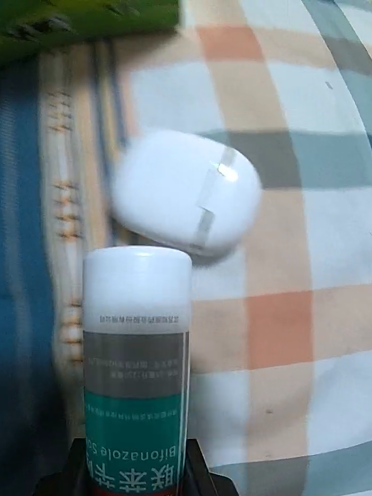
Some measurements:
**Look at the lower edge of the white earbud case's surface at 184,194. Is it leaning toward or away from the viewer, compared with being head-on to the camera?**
Toward the viewer

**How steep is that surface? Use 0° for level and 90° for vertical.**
1 degree

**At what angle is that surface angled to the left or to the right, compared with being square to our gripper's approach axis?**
To the left by 7 degrees

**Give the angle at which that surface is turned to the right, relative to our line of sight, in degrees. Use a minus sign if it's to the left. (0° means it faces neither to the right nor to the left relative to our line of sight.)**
2

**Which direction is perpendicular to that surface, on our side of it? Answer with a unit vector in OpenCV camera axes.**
[0.03, -0.15, -0.99]

